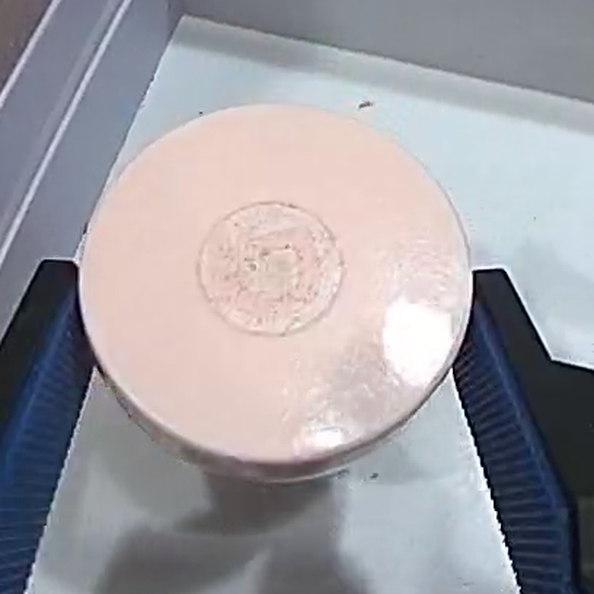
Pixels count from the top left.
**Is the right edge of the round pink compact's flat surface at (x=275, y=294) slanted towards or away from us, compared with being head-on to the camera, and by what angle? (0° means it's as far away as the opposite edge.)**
Away by 1 degree

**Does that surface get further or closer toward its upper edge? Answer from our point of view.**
Further

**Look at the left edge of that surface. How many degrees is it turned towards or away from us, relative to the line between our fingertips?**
Away by 1 degree

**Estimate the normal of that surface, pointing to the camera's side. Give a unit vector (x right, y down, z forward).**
(0.04, -0.32, -0.95)

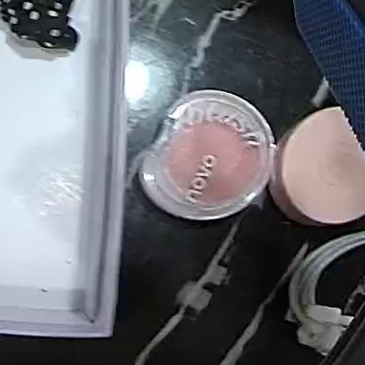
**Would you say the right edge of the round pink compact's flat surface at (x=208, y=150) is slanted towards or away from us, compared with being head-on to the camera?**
Away

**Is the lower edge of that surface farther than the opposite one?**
No

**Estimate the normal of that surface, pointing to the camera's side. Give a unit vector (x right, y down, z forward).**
(0.19, -0.08, -0.98)

